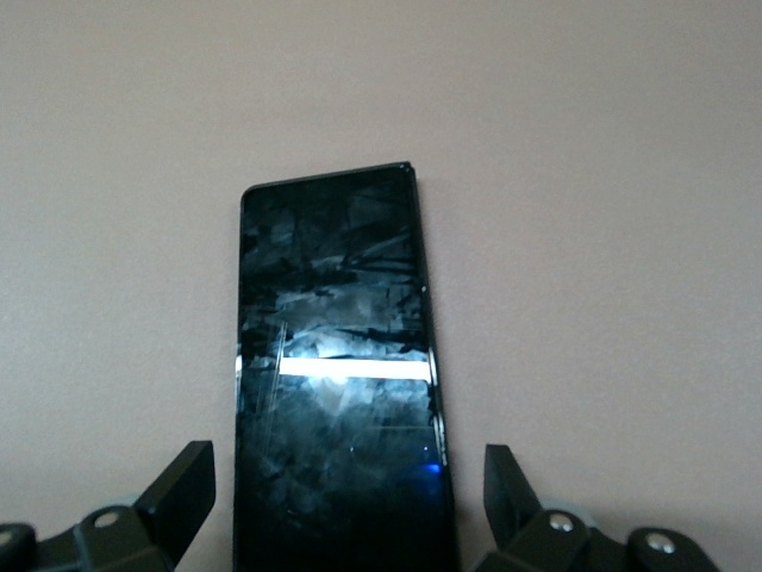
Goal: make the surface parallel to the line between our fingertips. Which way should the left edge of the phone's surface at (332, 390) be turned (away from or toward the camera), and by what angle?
turn it toward the camera by 7°
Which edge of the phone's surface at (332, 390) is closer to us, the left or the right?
right
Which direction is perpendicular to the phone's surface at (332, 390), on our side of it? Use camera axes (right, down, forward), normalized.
(-0.13, -0.29, -0.95)
